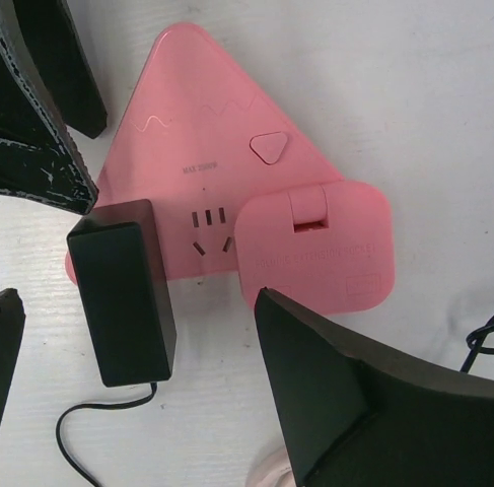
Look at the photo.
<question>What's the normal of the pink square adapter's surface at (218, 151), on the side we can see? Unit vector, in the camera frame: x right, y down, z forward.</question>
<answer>(0.07, 0.18, -0.98)</answer>
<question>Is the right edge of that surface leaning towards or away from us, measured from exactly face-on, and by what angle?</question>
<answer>0°</answer>
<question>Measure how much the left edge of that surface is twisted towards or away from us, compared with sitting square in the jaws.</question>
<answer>9° away</answer>
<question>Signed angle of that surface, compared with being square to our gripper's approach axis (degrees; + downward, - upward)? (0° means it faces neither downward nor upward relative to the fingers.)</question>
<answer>-39</answer>
